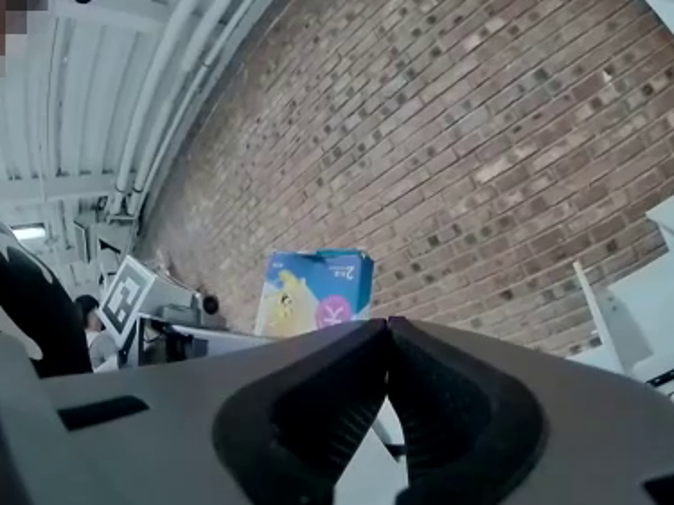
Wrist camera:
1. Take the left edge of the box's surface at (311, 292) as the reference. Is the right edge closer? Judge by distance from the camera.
Yep.
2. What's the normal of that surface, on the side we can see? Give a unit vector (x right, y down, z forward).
x=-0.49, y=-0.19, z=-0.85
